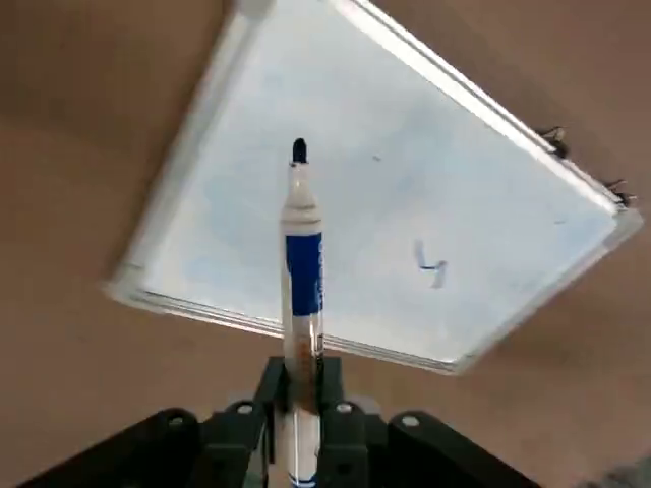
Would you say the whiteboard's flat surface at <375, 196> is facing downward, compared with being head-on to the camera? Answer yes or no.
yes
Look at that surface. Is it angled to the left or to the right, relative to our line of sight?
right
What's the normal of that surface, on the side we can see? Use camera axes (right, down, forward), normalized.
x=0.20, y=0.62, z=-0.76
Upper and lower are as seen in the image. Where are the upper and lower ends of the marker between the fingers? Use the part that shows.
<299, 138> and <305, 487>
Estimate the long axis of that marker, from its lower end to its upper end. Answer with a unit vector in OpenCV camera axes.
x=0.00, y=-0.98, z=-0.22
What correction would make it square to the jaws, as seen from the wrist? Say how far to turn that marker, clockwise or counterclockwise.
0 deg
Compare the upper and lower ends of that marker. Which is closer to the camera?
upper
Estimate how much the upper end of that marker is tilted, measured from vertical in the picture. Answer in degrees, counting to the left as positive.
1
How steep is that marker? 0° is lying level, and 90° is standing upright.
26 deg
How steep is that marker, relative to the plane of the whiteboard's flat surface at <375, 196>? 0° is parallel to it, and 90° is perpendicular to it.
26 deg
